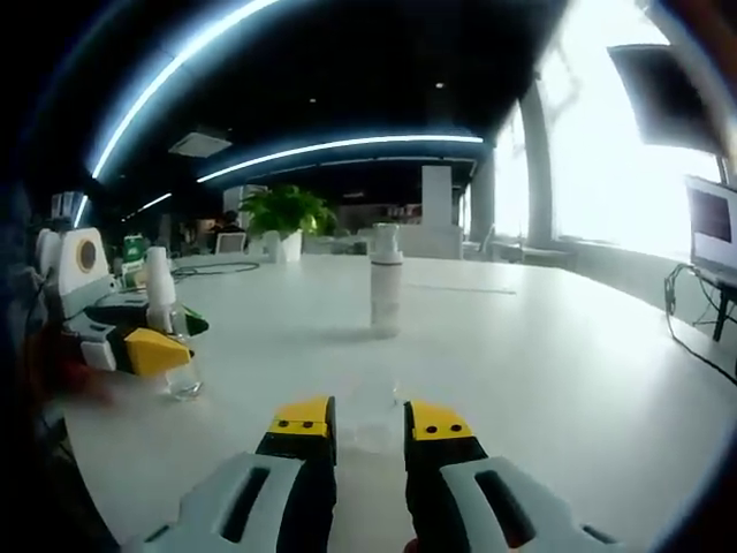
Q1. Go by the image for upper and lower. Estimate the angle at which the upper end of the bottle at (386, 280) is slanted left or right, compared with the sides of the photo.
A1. Right by 3 deg.

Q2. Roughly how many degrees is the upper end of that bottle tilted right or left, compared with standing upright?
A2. Right by 2 deg.

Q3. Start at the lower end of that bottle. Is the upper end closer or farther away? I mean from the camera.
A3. Closer.

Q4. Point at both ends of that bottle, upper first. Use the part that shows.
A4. (389, 223) and (383, 337)

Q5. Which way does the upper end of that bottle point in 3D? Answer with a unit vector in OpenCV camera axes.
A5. x=0.04, y=-0.99, z=-0.15

